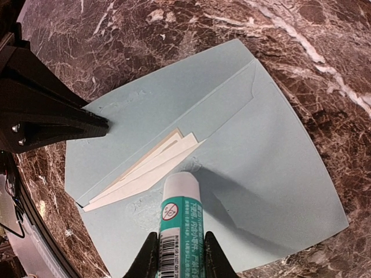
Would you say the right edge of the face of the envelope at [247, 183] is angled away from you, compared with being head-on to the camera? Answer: No
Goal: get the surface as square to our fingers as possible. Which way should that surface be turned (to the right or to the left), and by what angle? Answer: Turn it 30 deg to the right
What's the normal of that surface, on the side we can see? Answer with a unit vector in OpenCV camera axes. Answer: x=-0.45, y=0.05, z=-0.89
